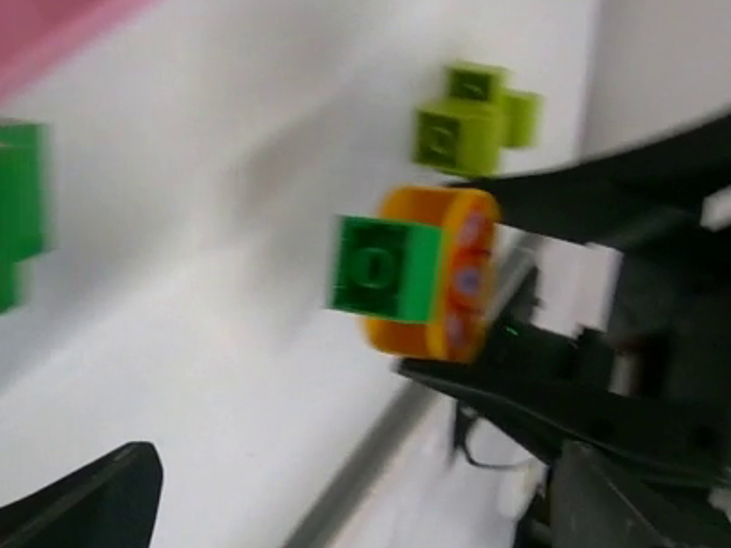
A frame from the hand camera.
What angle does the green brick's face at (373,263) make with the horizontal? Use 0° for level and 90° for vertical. 87°
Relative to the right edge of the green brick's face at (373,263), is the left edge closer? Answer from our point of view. no
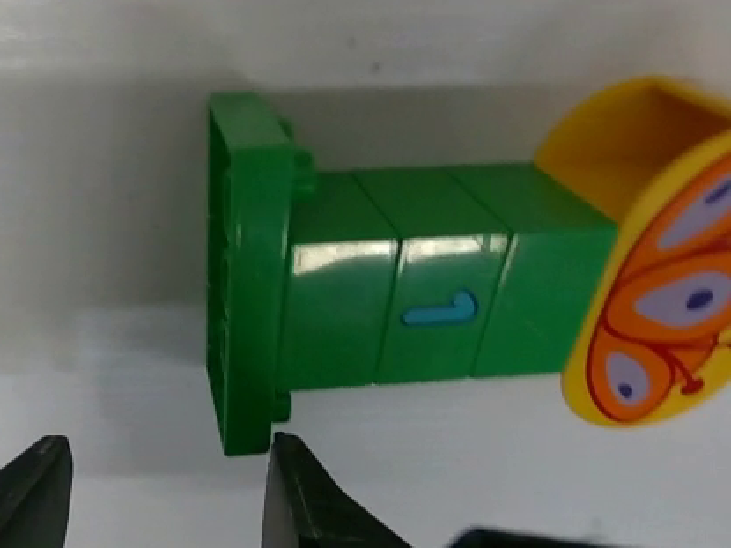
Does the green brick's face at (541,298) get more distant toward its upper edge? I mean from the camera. no
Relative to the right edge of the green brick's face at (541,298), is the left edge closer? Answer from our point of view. yes
